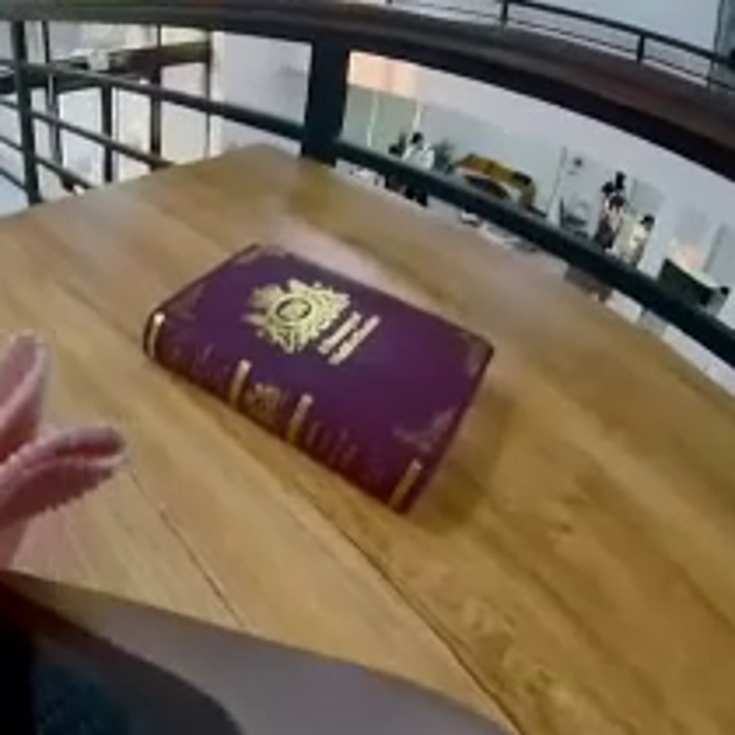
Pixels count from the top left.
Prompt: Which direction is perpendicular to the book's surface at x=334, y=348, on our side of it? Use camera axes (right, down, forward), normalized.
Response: [0.27, -0.74, -0.61]

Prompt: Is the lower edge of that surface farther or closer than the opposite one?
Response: closer

